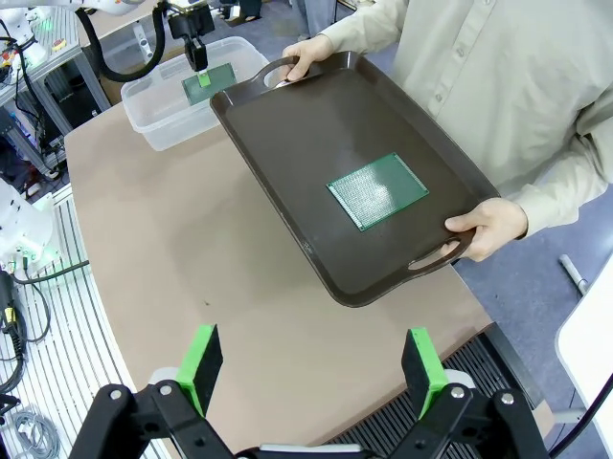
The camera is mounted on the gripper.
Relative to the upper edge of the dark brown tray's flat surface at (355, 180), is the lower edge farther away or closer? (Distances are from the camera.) Closer.
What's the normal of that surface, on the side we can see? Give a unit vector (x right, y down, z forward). [0.04, -0.45, -0.89]
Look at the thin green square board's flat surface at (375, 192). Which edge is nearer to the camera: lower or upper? Lower.
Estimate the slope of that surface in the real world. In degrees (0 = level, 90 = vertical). 2°.
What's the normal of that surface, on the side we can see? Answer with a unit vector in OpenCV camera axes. [0.03, -0.46, -0.89]
